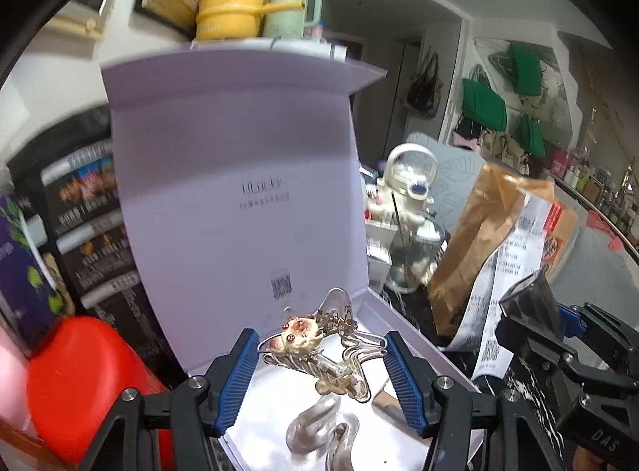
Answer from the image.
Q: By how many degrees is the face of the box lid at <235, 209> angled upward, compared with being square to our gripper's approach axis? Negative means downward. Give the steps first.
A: Normal (right, down, forward): [0.58, 0.12, -0.80]
Fingers: [-0.02, -0.13, 0.99]
Result: -1
